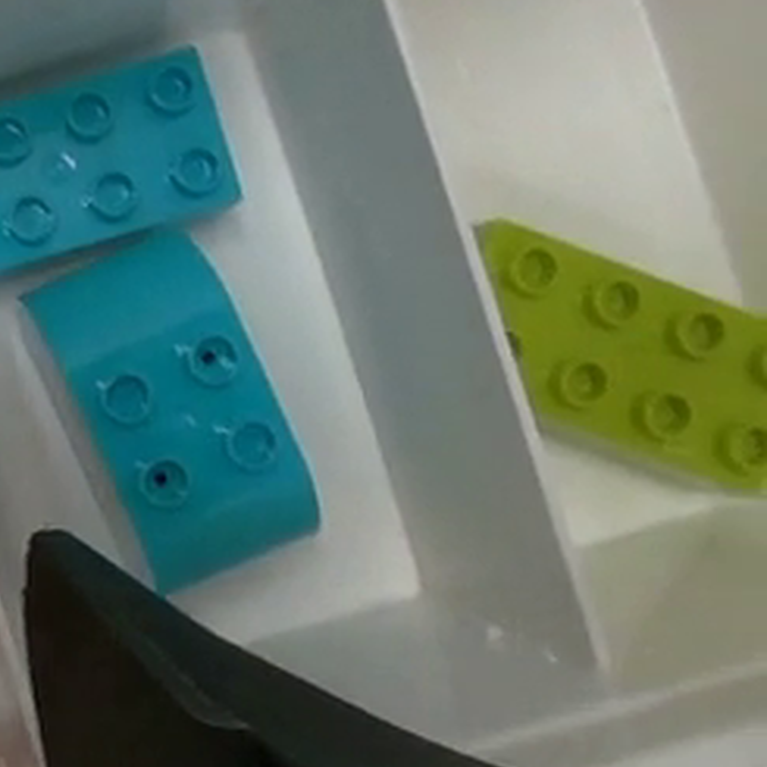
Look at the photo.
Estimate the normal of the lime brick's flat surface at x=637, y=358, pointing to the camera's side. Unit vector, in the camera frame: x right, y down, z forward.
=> x=0.36, y=-0.01, z=-0.93
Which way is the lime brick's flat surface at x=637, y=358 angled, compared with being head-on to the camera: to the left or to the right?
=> right
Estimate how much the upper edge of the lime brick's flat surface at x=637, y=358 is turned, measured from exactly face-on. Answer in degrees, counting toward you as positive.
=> -2
